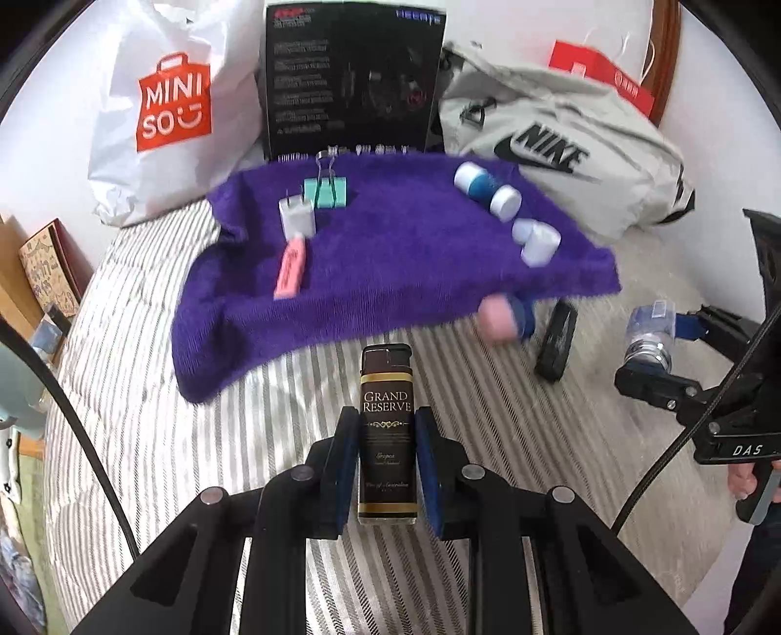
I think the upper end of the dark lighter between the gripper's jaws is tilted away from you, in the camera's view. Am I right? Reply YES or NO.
YES
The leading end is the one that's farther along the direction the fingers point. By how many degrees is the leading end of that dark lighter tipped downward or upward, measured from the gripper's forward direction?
Upward by 42 degrees
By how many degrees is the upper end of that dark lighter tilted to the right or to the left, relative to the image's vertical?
0 degrees
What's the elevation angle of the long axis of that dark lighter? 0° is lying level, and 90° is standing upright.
2 degrees
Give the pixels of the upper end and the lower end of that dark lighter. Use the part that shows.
(385, 343) and (387, 523)
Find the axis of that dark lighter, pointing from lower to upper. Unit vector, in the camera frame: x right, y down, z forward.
(-0.01, -0.80, 0.60)
